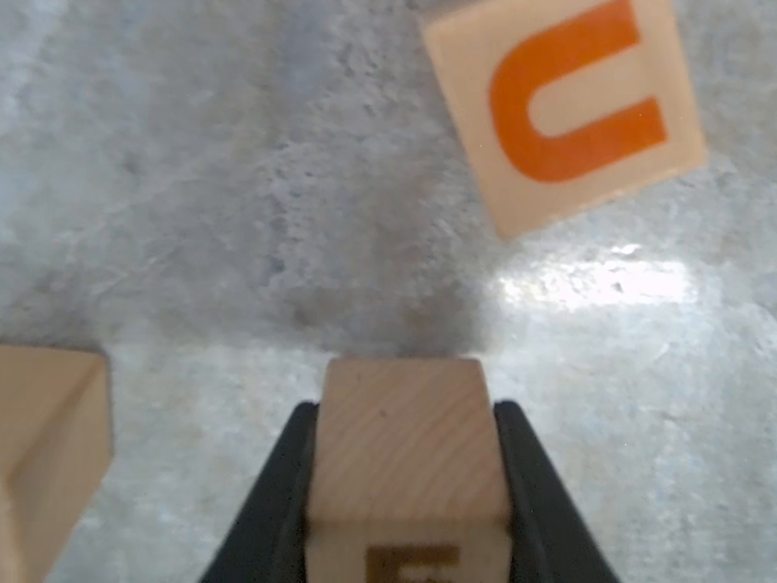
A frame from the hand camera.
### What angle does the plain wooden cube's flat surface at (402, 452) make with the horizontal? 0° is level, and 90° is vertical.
86°.

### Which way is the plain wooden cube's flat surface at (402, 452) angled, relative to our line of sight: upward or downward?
Upward.

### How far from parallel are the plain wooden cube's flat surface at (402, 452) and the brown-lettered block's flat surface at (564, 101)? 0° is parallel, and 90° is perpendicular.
86°.

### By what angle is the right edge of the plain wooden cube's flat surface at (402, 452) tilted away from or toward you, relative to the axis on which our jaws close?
Away from me by 5°.

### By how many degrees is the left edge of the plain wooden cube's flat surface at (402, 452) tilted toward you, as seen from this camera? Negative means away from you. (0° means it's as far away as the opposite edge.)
5

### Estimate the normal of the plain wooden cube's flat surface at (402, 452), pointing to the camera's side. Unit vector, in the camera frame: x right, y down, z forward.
(0.06, -0.79, -0.60)

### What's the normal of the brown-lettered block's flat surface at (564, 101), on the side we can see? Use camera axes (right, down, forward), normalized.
(-0.03, 0.54, -0.84)

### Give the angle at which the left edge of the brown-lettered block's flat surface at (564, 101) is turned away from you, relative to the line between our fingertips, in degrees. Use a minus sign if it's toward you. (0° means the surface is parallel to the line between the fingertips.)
0

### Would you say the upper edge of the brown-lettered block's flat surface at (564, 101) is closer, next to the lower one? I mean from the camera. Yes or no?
Yes.

